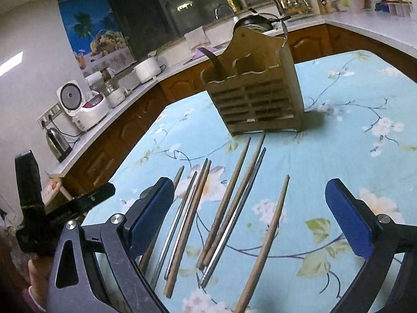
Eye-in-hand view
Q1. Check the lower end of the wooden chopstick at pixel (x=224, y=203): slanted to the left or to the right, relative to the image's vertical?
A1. To the left

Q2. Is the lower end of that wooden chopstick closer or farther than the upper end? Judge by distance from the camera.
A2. Closer

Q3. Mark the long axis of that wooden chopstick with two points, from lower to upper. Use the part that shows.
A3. (x=198, y=268) and (x=249, y=137)

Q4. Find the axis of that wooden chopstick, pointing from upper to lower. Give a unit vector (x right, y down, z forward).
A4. [-0.39, 0.70, -0.59]

